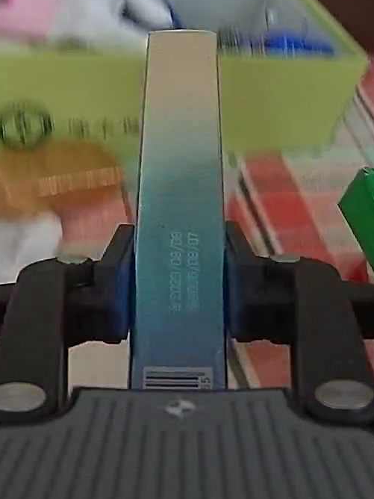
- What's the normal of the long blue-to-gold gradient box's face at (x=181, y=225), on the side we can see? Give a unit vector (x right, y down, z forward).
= [0.01, -0.42, -0.91]
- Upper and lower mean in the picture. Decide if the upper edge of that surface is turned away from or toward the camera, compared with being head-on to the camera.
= away from the camera
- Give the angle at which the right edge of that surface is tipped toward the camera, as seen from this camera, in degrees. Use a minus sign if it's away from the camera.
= 0
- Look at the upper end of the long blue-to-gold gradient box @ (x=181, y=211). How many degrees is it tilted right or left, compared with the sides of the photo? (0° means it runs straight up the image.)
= right by 1°
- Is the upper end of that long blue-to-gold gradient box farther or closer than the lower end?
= farther
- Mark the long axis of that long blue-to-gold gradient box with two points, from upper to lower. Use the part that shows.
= (x=184, y=30) and (x=177, y=390)
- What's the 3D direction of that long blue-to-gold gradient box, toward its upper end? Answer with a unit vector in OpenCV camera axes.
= [0.01, -0.91, 0.42]
